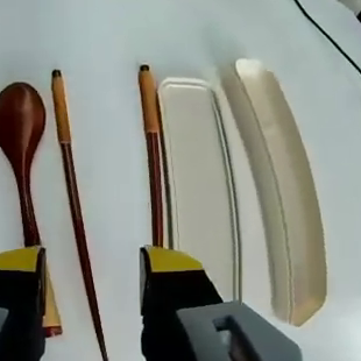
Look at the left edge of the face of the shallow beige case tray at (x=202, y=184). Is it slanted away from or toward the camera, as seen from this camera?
Toward the camera.
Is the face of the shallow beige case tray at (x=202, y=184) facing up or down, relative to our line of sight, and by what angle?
14° up.
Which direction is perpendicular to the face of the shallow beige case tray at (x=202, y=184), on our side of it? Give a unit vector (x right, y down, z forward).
[0.37, -0.23, -0.90]
